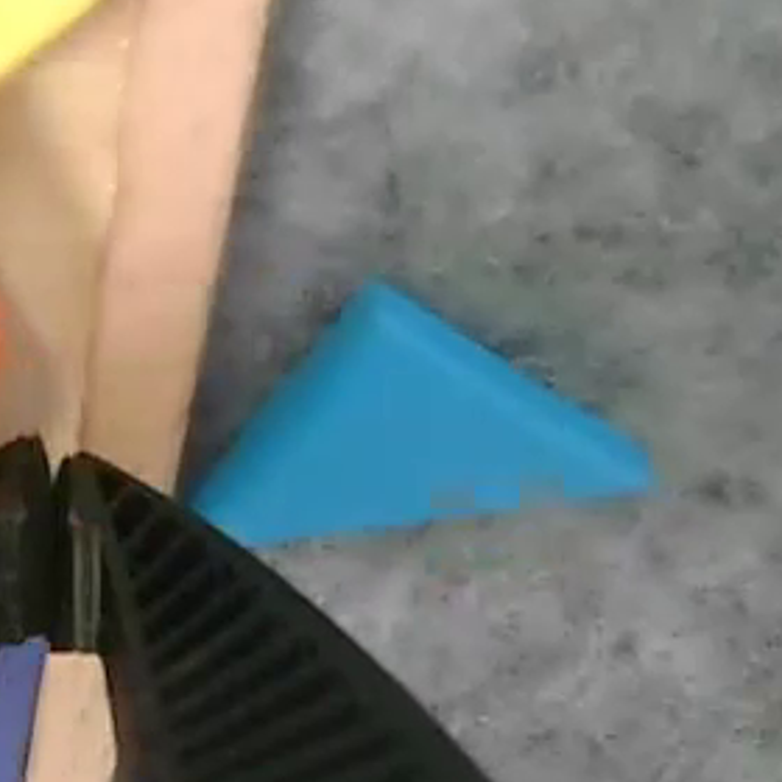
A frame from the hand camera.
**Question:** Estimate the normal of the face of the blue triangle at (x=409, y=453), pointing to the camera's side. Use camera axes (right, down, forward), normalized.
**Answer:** (0.09, 0.51, -0.86)

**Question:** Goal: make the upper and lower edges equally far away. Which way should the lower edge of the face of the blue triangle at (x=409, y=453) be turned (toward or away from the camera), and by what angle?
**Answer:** turn it toward the camera by 33 degrees

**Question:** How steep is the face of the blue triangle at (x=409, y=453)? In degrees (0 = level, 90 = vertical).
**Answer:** 3 degrees

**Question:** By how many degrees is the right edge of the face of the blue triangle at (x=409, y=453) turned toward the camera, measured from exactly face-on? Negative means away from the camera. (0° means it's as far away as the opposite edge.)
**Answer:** -7

